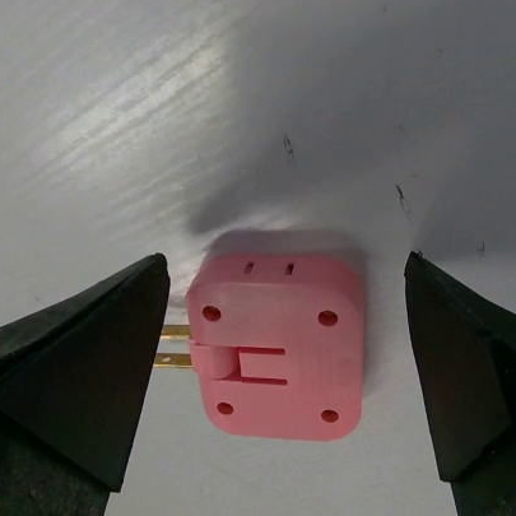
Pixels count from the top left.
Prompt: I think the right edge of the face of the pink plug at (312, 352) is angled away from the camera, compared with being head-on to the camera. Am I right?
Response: nope

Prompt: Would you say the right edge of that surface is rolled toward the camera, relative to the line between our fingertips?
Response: yep

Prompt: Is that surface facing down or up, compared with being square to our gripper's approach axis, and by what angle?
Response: 26 deg up

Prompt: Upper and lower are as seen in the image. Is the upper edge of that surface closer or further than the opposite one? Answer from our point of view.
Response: closer

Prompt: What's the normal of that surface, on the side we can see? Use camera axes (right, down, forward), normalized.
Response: x=-0.24, y=0.49, z=-0.84

